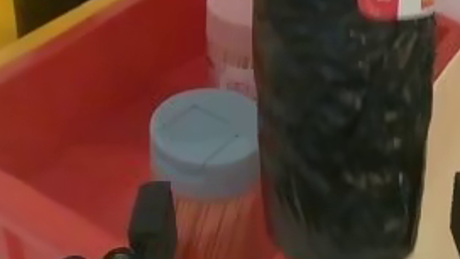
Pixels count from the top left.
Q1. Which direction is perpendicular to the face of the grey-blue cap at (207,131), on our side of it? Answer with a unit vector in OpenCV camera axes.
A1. (0.03, -0.72, -0.70)

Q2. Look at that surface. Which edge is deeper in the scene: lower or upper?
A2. the upper edge

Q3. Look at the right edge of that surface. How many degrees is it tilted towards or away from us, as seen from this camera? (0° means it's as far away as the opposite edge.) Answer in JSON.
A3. {"direction": "away", "degrees": 1}

